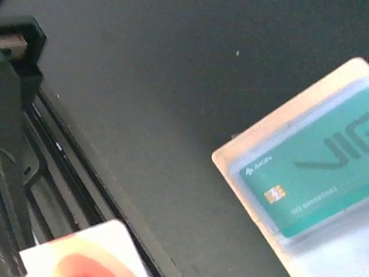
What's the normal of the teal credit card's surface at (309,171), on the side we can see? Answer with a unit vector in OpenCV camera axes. x=-0.40, y=-0.30, z=-0.86
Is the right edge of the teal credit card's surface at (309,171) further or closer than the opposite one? Closer
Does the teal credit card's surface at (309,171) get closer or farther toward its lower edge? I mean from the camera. Closer
